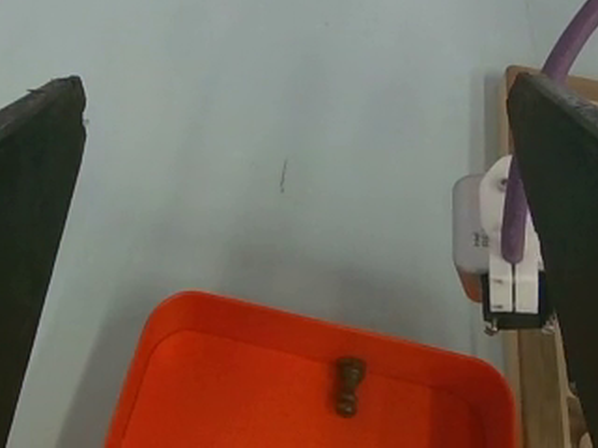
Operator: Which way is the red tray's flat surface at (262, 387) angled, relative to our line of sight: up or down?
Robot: up
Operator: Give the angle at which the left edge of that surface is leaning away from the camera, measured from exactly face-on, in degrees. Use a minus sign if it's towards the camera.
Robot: -4
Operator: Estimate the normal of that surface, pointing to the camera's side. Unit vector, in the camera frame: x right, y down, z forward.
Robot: [0.11, -0.43, -0.90]
